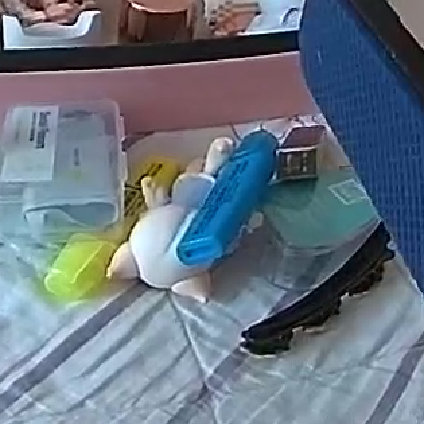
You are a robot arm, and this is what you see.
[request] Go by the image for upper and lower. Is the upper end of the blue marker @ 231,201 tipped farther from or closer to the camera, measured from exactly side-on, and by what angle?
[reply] 53 deg farther
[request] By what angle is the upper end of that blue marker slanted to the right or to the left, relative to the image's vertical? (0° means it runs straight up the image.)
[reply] 30 deg right
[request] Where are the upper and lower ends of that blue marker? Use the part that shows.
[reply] 270,132 and 190,269
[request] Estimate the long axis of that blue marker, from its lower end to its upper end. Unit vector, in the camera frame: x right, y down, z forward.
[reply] (0.31, -0.55, 0.78)
